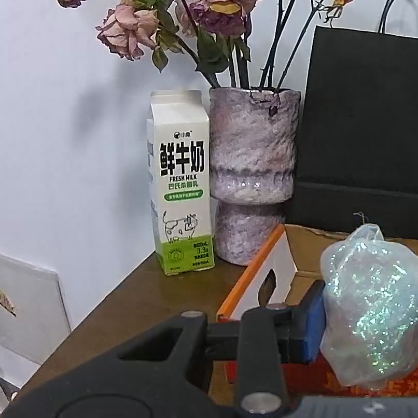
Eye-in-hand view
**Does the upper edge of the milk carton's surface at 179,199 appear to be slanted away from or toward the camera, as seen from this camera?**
toward the camera

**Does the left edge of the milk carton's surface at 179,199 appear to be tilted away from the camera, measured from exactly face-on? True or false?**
false

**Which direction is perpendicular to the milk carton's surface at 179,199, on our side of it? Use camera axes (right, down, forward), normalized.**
x=0.28, y=0.28, z=-0.92

